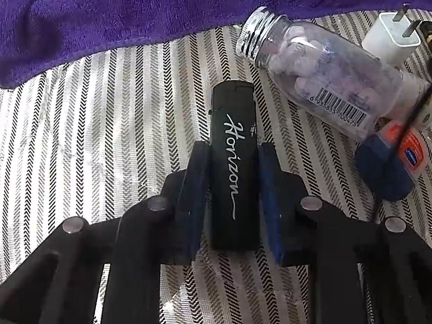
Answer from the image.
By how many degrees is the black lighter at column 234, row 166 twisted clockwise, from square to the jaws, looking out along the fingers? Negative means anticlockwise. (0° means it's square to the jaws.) 0
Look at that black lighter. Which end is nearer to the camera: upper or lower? Lower
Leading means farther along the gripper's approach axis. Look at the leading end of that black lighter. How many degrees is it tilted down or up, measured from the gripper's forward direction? Up by 46°
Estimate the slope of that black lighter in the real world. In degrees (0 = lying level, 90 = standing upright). 2°
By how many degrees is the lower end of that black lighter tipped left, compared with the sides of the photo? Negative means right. 0
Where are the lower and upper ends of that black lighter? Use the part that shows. column 234, row 250 and column 233, row 80
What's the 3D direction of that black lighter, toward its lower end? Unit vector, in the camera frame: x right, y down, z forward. (-0.02, 0.98, -0.20)
